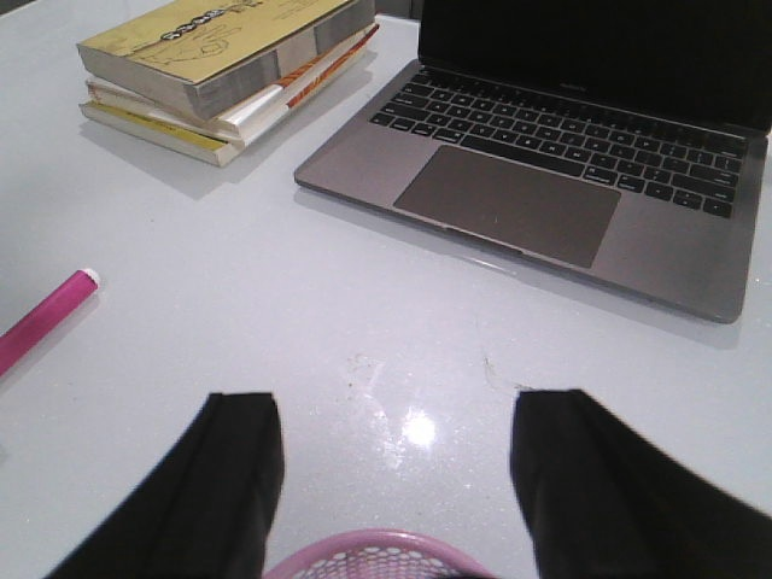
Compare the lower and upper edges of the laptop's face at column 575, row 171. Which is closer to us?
Lower

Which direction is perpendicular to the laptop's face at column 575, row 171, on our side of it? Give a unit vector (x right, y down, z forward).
[-0.02, -0.68, -0.74]

